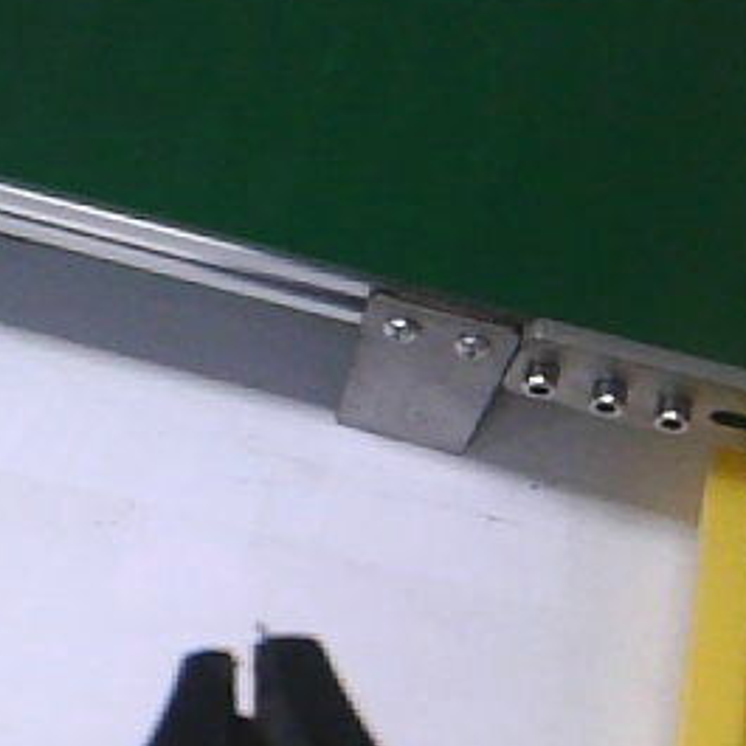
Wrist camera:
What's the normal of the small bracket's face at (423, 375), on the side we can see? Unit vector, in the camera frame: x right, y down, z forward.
[-0.22, 0.87, -0.44]
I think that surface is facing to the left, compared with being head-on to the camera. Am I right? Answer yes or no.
Yes.
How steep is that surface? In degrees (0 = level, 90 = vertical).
89 degrees.
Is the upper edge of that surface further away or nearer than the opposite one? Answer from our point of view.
Nearer.
